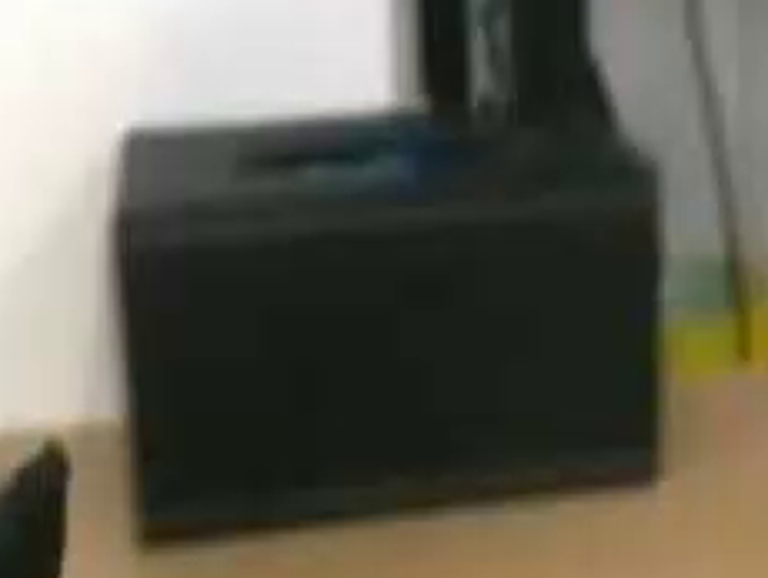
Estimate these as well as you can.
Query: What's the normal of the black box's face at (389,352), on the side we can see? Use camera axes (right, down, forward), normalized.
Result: [0.12, 0.27, -0.96]
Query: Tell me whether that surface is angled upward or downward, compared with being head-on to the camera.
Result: Down
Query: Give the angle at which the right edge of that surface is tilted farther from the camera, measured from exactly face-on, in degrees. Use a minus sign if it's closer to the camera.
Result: 7
